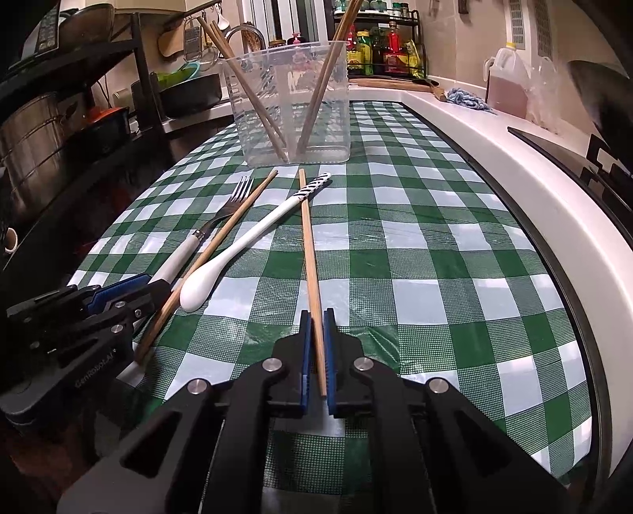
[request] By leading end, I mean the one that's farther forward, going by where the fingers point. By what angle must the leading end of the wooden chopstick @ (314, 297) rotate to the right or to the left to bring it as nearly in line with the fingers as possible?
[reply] turn it 6° right
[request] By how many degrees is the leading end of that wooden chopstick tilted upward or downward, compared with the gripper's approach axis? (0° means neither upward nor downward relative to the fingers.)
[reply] 29° up
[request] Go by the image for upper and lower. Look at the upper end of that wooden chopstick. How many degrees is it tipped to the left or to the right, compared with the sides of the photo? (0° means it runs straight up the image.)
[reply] 6° left
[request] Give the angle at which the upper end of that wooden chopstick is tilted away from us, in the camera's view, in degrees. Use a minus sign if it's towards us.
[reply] 45
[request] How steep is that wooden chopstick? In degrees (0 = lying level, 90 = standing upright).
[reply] 1°
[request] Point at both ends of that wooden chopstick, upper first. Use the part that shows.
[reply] (304, 198) and (324, 396)
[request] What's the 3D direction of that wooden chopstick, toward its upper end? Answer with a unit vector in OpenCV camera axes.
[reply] [-0.09, -0.68, 0.73]
